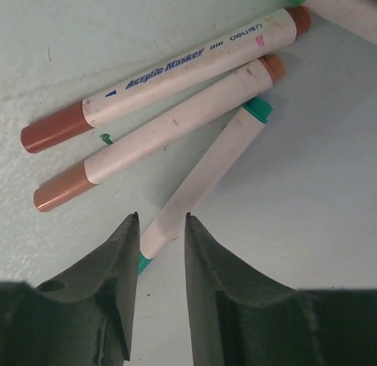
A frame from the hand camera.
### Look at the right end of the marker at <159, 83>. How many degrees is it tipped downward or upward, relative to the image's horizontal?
24° upward

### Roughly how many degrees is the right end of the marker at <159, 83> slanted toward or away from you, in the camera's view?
0°

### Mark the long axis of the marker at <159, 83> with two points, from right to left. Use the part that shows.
<310, 17> and <22, 144>

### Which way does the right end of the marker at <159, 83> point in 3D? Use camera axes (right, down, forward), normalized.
x=0.93, y=-0.38, z=-0.03

